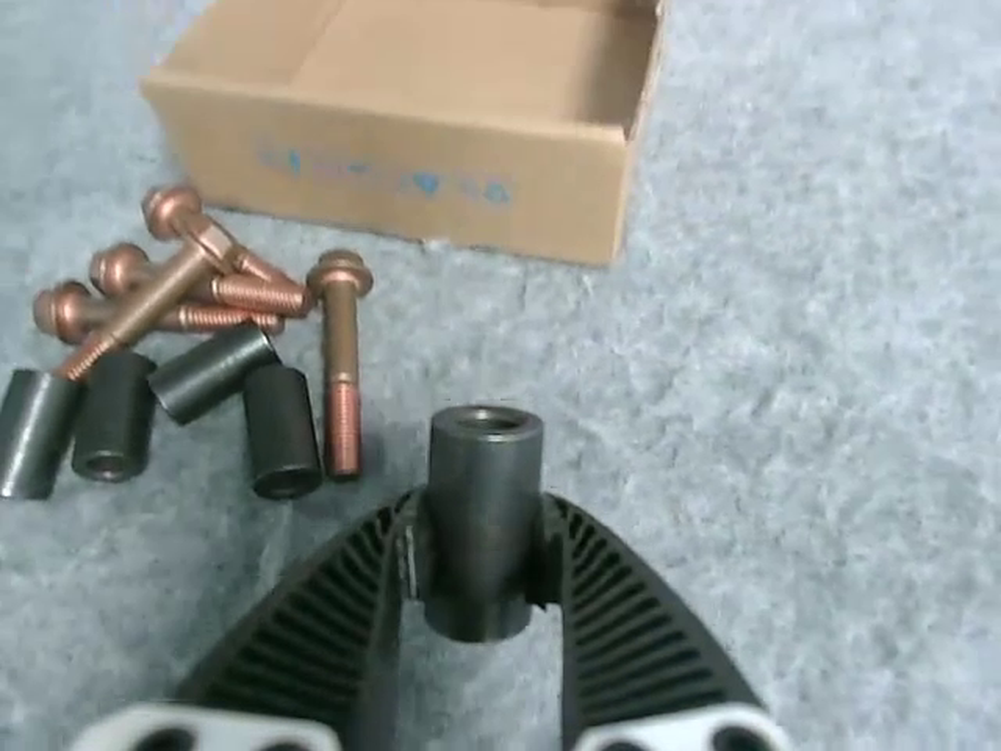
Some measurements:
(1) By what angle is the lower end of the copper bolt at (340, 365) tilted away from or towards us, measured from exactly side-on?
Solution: 31° towards
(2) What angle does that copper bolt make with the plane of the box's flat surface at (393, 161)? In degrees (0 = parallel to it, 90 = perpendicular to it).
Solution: 68°
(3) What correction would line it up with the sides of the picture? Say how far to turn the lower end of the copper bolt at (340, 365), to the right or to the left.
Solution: Turn it 1° left
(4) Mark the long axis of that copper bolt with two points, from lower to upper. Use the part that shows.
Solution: (343, 478) and (337, 250)
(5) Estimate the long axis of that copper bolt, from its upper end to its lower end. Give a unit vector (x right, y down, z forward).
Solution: [0.13, 0.87, -0.48]
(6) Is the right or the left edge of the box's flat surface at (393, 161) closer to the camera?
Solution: Right
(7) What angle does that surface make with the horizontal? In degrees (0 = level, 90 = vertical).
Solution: 90°
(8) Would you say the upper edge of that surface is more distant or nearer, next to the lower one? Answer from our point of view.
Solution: Nearer
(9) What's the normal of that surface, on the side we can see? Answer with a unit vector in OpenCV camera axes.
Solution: [-0.26, 0.82, -0.51]
